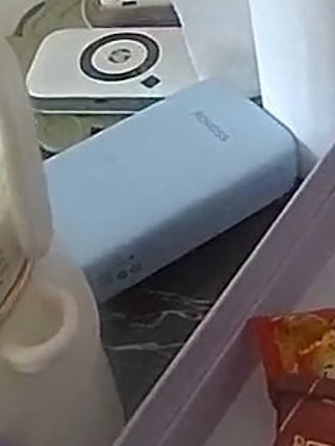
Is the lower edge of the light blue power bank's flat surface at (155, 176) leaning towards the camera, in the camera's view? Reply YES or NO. YES
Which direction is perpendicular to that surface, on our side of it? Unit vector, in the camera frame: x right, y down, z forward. (-0.12, -0.66, -0.74)
